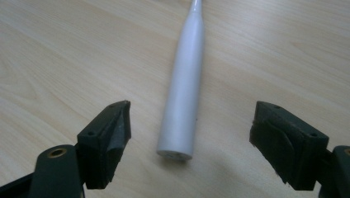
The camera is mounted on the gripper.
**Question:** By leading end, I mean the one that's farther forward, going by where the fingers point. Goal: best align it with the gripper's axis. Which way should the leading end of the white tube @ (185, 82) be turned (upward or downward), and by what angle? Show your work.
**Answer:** Ends: upper (197, 0); lower (173, 158)
Axis, lower to upper (right, down, forward): [0.15, -0.86, 0.49]
Fingers: [-0.01, -0.29, 0.96]
Result: turn it down by 43 degrees

